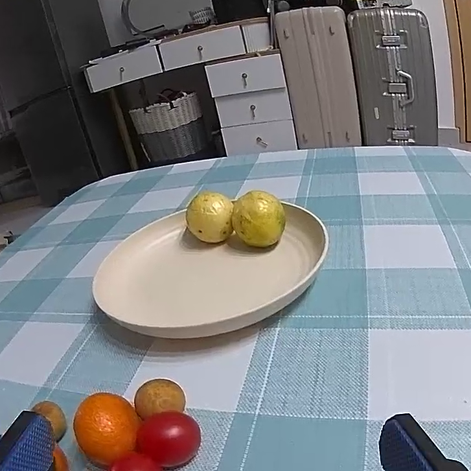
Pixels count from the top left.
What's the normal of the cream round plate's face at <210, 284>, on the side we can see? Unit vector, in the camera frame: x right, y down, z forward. (-0.20, -0.87, -0.46)
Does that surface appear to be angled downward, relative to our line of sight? No
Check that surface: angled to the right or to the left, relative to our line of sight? Left
